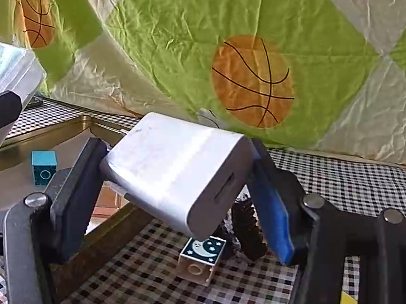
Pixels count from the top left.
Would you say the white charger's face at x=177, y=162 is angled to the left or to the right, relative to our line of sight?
left
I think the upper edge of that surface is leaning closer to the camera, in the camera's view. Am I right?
no
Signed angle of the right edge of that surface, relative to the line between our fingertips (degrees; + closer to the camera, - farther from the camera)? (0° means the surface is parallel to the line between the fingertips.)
21
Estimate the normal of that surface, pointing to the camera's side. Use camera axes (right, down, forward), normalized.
(-0.30, -0.63, -0.71)
